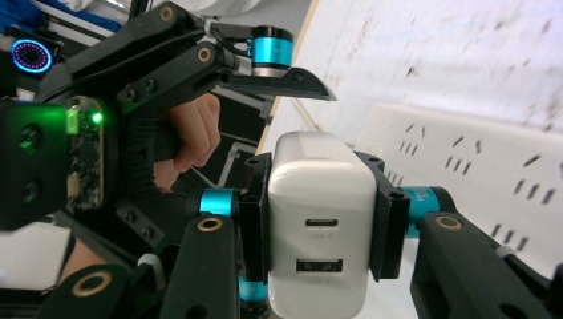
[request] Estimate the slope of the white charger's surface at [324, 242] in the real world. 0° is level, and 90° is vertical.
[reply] 70 deg
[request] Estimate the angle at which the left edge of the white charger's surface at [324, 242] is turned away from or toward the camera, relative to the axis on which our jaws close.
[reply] 0 deg
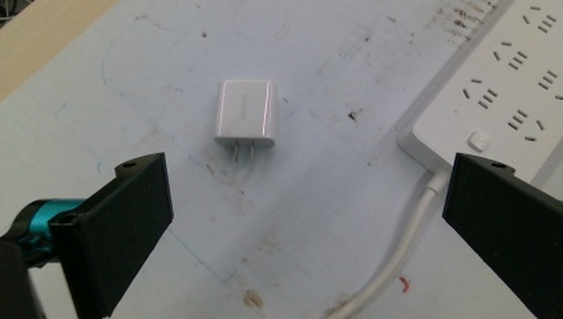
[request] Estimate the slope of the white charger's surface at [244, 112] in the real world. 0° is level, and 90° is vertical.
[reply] 0 deg
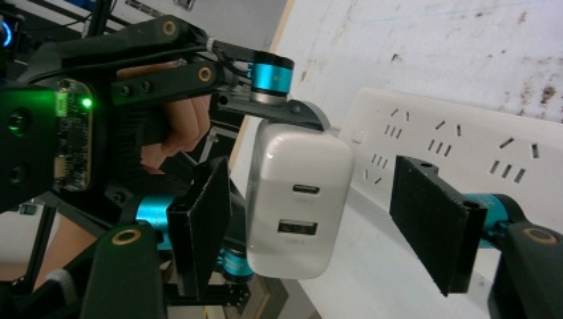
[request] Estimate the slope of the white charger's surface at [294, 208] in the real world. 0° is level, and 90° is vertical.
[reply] 67 deg
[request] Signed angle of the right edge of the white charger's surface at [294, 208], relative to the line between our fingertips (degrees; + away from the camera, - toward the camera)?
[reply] -1
